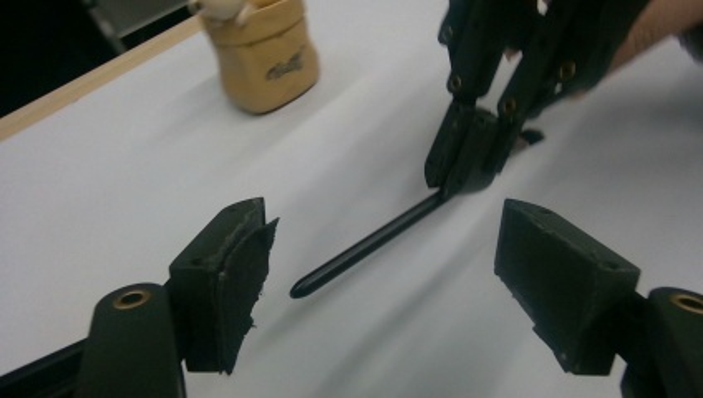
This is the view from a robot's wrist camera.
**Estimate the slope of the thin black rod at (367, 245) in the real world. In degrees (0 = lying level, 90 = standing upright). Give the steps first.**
Ends: left (291, 296); right (443, 195)
Axis, right to left (right, down, forward): x=-0.81, y=0.49, z=-0.32
Up: x=-0.12, y=-0.60, z=-0.79
Result: 3°

